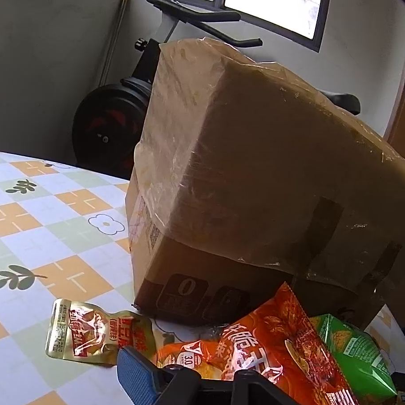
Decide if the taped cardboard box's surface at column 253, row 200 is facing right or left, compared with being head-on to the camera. Right
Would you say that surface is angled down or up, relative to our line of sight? Down
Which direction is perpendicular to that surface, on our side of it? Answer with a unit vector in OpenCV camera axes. (0.16, 0.47, -0.87)
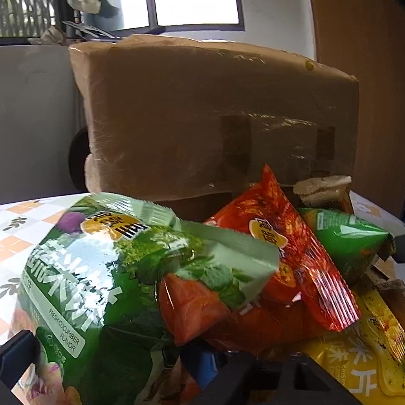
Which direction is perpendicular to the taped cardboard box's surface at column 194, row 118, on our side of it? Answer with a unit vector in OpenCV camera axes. (0.31, 0.38, -0.87)
